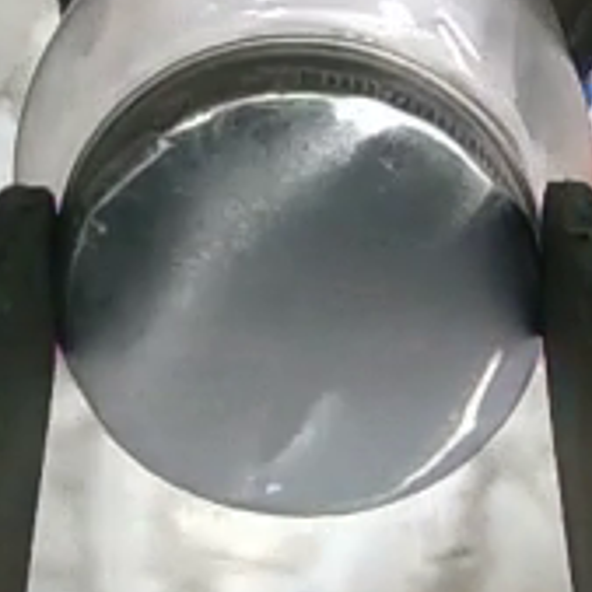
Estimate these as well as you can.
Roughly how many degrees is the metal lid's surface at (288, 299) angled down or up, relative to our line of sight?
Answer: down by 27 deg
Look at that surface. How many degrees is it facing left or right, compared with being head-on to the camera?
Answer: 0 deg
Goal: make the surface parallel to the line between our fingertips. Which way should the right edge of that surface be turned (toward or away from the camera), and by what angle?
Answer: turn it toward the camera by 3 deg
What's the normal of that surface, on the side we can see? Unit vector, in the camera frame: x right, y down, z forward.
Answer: (0.00, 0.45, -0.89)
